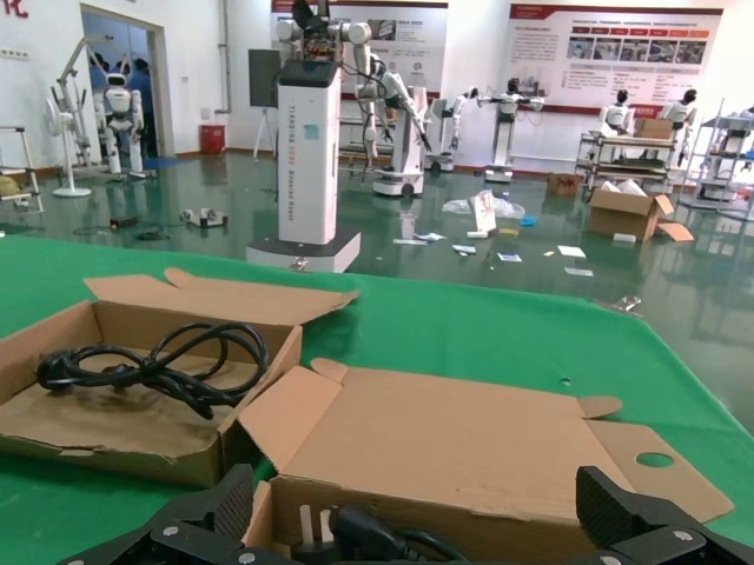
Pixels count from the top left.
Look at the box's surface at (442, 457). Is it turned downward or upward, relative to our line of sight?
upward
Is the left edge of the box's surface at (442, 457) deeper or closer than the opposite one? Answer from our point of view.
closer
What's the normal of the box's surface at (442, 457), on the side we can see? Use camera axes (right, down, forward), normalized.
[0.10, -0.98, -0.15]
